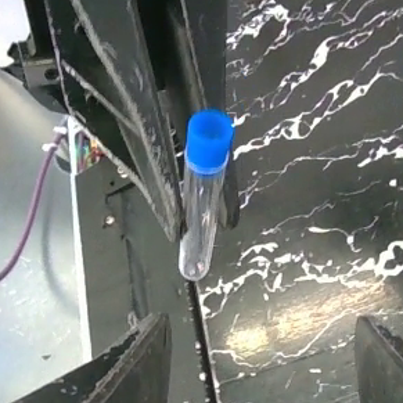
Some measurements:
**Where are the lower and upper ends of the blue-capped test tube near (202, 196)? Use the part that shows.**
(194, 280) and (211, 109)

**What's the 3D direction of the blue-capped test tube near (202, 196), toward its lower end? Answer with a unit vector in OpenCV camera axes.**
[-0.07, 0.66, 0.75]

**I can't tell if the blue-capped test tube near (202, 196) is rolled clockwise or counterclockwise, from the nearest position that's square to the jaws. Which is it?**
Clockwise

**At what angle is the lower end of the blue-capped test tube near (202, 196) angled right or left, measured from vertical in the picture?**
Left by 6°

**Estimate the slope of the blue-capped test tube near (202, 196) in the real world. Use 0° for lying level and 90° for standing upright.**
51°

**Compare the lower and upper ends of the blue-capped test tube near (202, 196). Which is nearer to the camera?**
The upper end

